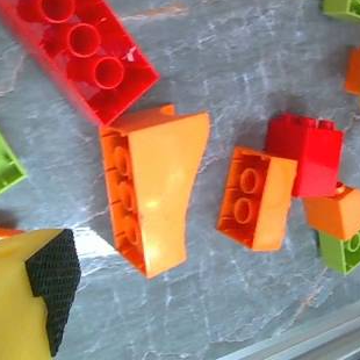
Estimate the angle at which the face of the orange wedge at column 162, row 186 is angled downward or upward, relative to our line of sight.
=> Downward by 18 deg.
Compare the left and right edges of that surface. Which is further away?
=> The right edge.
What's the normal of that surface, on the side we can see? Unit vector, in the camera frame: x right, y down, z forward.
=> (0.52, 0.26, -0.81)
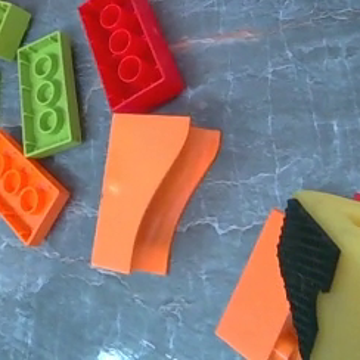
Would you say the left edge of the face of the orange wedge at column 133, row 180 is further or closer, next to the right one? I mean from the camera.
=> Further.
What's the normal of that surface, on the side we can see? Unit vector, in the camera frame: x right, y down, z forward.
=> (-0.46, -0.11, -0.88)
